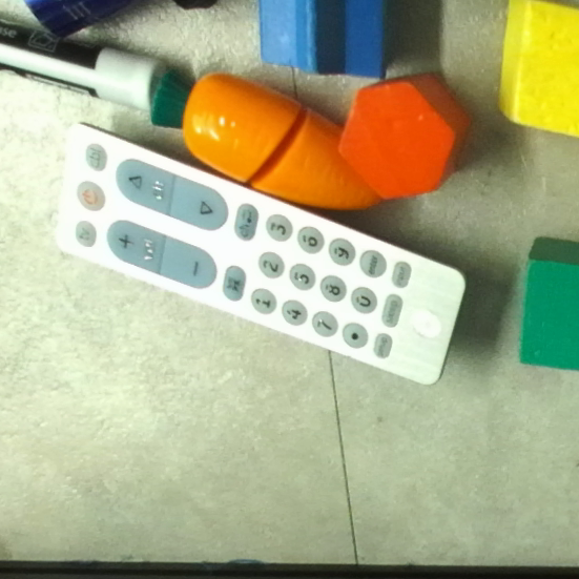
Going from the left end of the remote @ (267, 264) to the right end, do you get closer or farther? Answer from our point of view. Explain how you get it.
Ends: right (451, 340); left (55, 177)
Axis, left to right (right, down, forward): (0.91, 0.35, -0.22)
Result: Closer

